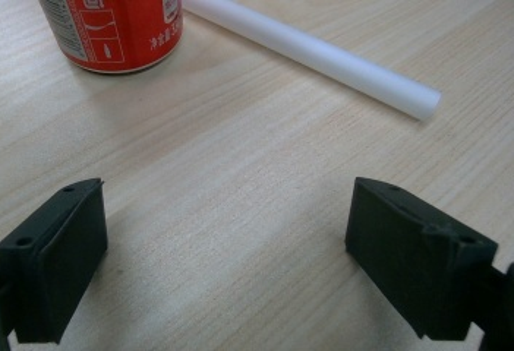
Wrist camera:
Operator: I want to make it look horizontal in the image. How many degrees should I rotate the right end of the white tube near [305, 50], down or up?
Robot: turn it up by 22 degrees
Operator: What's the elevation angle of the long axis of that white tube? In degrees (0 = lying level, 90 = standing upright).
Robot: 1 degree
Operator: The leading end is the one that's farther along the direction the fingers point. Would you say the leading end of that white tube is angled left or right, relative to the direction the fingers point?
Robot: left
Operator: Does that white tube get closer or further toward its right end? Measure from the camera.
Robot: closer
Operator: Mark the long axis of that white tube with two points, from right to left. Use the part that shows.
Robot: [439, 105] and [183, 1]
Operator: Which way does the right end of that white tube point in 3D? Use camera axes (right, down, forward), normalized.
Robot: x=0.87, y=0.48, z=-0.13
